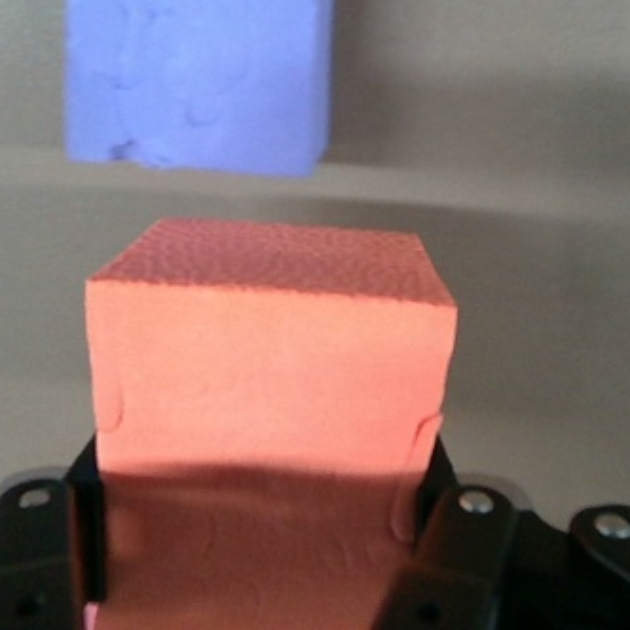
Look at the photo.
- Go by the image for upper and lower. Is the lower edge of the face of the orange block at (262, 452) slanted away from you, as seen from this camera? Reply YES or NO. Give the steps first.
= Normal (right, down, forward): (-0.01, 0.38, -0.92)
Result: YES
